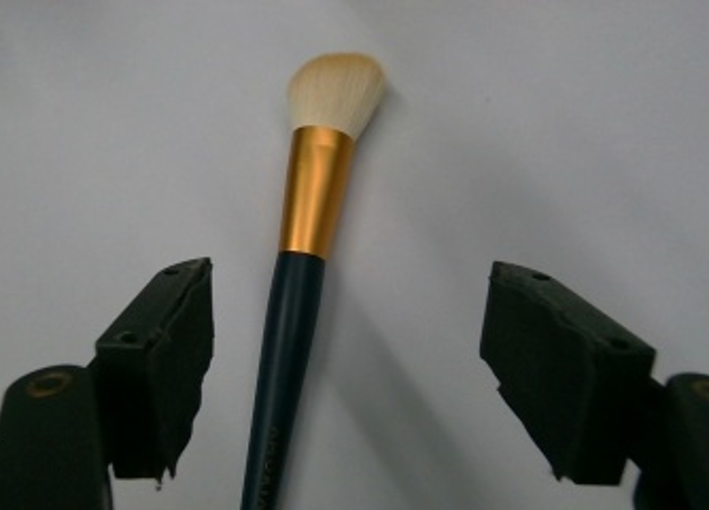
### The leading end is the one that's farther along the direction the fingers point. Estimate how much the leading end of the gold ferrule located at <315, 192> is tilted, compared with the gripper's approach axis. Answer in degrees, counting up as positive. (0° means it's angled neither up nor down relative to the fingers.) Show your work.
Ends: upper <326, 127>; lower <305, 254>
Axis, lower to upper (right, down, forward): [0.14, -0.97, 0.19]
Fingers: [-0.11, -0.29, 0.95]
Result: 63

